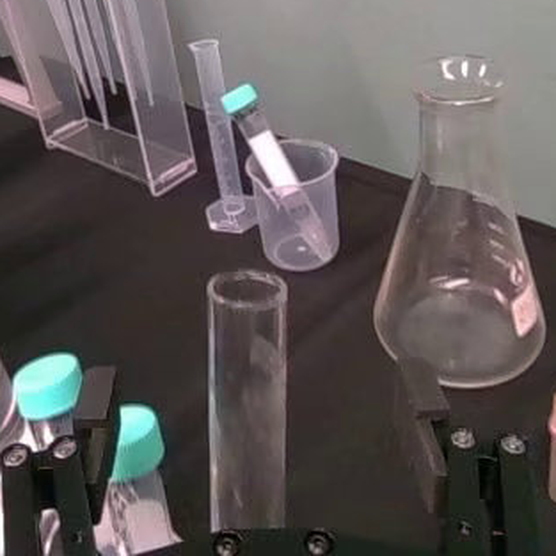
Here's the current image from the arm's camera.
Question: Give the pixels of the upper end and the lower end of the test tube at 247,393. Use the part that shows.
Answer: 246,270 and 248,530

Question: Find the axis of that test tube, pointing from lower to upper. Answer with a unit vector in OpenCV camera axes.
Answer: [0.01, -0.92, -0.39]

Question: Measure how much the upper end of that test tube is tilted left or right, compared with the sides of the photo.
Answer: 0 degrees

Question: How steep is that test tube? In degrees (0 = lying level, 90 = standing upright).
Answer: 71 degrees

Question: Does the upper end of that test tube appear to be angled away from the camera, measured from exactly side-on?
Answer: no

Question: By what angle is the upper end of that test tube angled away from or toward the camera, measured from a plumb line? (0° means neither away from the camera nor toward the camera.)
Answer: away by 16 degrees

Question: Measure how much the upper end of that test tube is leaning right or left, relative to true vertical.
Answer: right by 10 degrees

